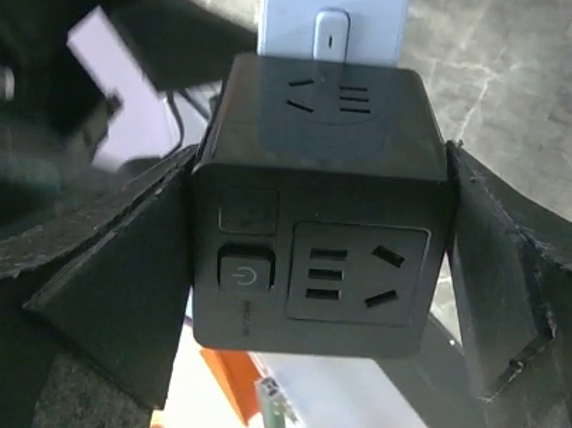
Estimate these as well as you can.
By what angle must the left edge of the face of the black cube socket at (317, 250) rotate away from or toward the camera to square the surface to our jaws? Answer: turn it 2° away from the camera
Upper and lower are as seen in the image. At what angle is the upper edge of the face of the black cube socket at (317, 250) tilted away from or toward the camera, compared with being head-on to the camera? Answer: 39° toward
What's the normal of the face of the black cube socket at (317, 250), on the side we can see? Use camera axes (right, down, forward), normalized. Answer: [-0.07, 0.58, -0.81]
